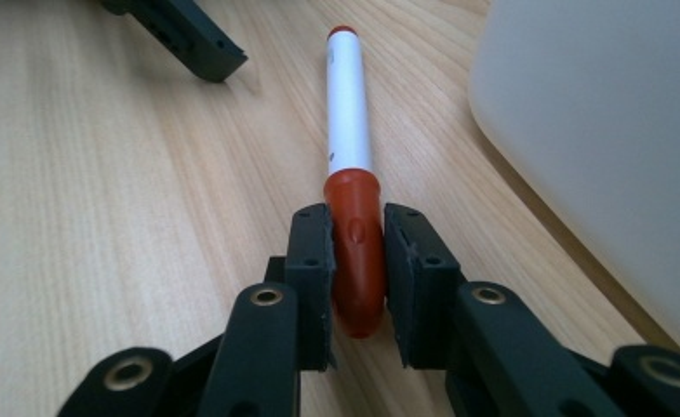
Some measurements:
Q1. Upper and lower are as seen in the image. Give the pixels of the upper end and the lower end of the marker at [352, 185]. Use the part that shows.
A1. [339, 26] and [364, 337]

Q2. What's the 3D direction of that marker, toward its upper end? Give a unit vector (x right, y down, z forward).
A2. x=-0.05, y=-0.84, z=0.54

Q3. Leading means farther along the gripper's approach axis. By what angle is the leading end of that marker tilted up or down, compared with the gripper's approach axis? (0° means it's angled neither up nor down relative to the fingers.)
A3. up by 40°

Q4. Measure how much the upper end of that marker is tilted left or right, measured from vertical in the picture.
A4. left by 5°

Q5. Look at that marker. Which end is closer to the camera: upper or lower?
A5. lower

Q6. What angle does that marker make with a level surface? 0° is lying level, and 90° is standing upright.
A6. 1°

